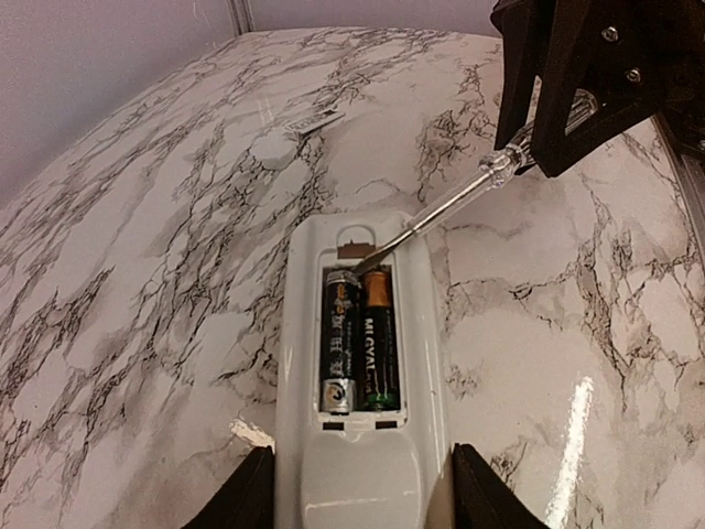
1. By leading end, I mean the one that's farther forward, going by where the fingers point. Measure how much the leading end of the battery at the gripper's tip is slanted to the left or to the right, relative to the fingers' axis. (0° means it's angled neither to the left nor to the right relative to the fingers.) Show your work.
Ends: upper (376, 271); lower (383, 410)
Axis, lower to upper (right, down, forward): x=-0.01, y=-0.82, z=0.57
Fingers: x=0.02, y=-0.39, z=0.92
Result: Left by 1 degree.
